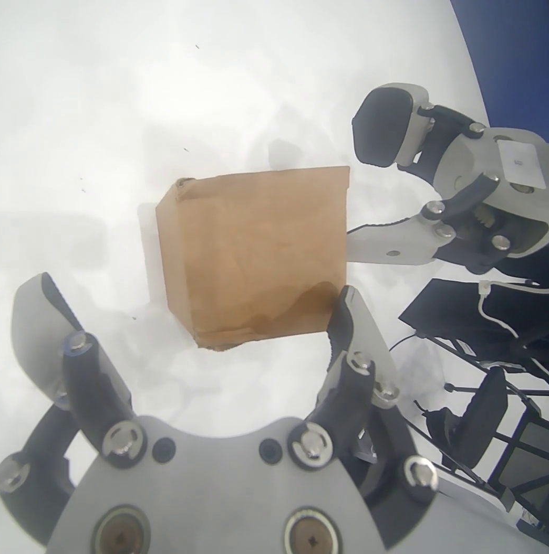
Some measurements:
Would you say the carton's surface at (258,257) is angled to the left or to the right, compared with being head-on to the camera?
To the right
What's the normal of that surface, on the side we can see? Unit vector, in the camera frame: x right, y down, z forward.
[0.36, 0.13, -0.93]
